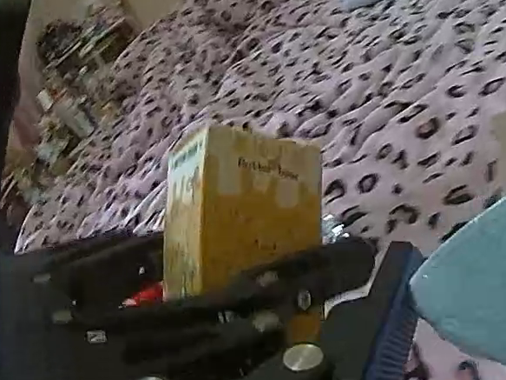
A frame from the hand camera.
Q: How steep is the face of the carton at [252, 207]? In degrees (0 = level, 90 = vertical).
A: 75°
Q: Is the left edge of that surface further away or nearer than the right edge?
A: Nearer
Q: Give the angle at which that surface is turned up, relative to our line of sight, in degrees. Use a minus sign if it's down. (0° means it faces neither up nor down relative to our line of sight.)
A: 9
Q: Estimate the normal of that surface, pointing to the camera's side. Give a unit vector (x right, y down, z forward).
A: x=0.43, y=-0.16, z=-0.89
